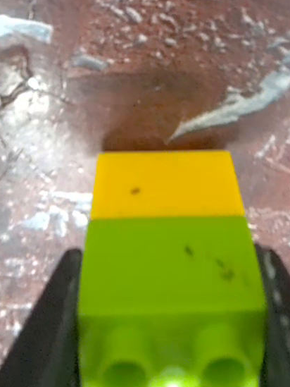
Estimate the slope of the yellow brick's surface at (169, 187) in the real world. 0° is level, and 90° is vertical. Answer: 86 deg
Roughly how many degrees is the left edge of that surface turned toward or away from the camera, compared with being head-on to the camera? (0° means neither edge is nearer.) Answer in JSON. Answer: {"direction": "toward", "degrees": 1}
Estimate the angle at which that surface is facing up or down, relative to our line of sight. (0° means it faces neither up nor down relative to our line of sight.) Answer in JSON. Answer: {"direction": "up", "degrees": 53}
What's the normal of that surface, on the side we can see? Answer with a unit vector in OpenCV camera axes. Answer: [-0.01, -0.79, -0.61]
